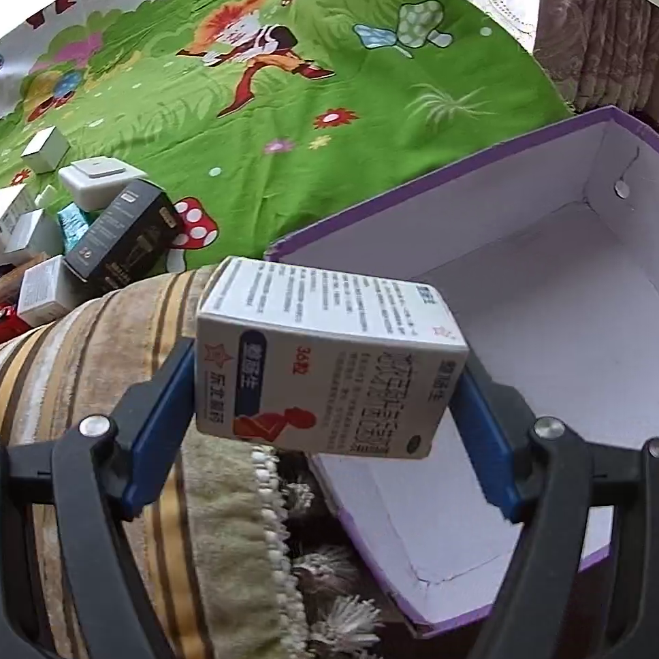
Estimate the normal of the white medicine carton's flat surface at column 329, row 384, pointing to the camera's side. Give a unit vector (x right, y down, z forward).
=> x=0.02, y=0.47, z=-0.88
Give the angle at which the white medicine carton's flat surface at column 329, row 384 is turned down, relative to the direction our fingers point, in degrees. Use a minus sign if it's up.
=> 0
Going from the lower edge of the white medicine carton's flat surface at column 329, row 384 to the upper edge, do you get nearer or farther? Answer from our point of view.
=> nearer
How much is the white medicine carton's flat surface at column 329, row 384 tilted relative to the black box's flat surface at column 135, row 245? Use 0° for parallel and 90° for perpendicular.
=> 54°
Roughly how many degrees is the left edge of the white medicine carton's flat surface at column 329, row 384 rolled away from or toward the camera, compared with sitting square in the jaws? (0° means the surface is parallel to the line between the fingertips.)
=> 0°
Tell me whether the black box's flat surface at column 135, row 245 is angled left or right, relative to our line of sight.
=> right
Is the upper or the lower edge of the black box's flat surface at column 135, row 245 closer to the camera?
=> upper
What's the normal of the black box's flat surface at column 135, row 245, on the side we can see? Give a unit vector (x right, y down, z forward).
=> x=0.81, y=0.38, z=-0.44
